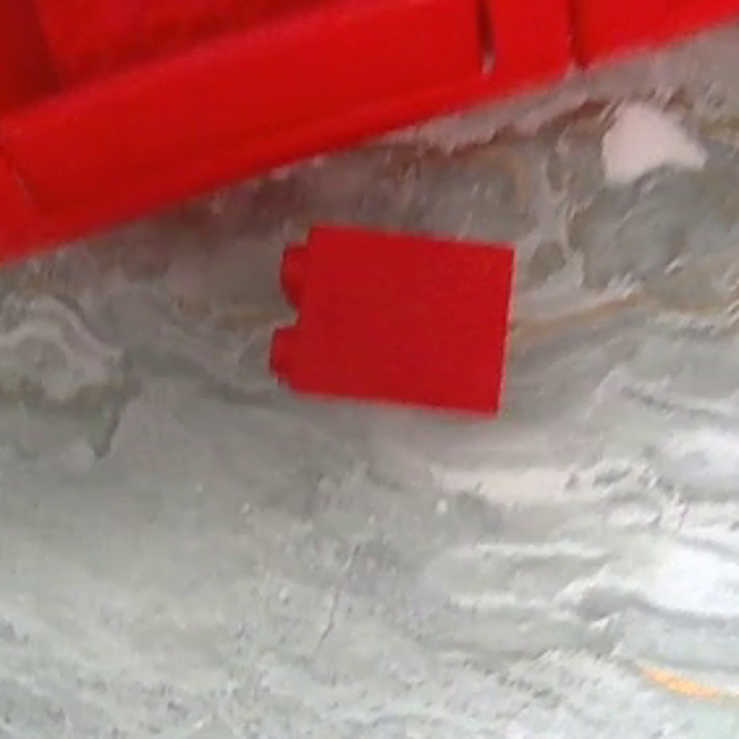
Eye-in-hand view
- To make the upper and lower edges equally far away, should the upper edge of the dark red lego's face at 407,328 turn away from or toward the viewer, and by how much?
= Turn it toward the viewer by 4°.
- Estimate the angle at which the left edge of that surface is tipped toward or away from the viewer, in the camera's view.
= 0°.
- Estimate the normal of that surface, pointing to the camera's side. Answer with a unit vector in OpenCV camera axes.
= [-0.04, -0.03, -1.00]
